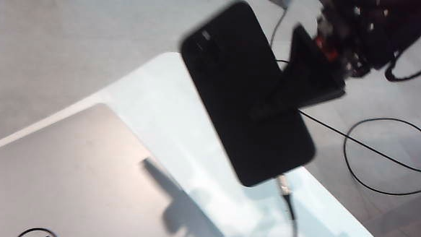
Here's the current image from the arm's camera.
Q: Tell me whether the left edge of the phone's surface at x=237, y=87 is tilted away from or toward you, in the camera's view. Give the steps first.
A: Normal (right, down, forward): x=-0.27, y=-0.06, z=-0.96
Result: away
